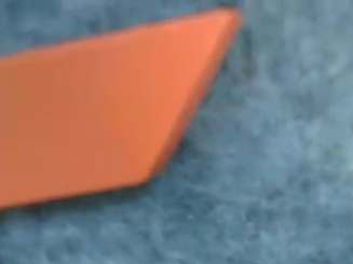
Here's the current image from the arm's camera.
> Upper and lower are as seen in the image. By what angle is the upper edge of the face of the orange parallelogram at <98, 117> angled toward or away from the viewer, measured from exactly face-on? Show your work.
Normal (right, down, forward): x=-0.34, y=0.16, z=-0.93
Result: 10 deg toward
